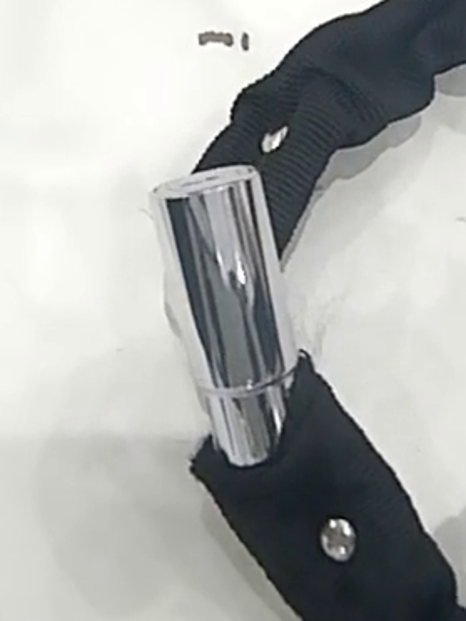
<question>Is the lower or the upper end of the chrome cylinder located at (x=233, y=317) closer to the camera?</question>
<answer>upper</answer>
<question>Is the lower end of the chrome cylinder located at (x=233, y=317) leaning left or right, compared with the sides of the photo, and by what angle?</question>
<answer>7° right</answer>
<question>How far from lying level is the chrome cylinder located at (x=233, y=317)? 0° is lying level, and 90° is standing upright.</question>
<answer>29°</answer>
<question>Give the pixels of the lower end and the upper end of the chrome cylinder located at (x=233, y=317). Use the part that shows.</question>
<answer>(x=252, y=467) and (x=213, y=168)</answer>
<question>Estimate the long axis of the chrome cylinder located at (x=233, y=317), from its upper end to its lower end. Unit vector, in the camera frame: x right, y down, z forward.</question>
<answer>x=0.13, y=0.96, z=0.24</answer>
